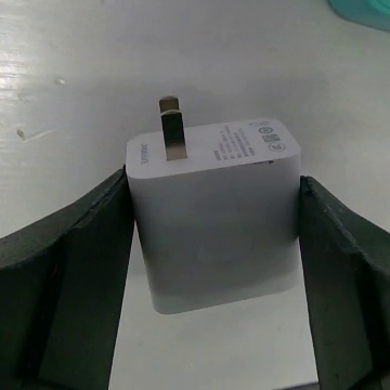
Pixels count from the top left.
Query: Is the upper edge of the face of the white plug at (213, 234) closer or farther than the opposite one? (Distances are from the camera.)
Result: closer
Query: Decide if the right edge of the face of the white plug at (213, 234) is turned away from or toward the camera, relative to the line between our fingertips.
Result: away
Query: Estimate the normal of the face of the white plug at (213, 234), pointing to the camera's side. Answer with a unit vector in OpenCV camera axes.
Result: [0.09, 0.53, -0.84]
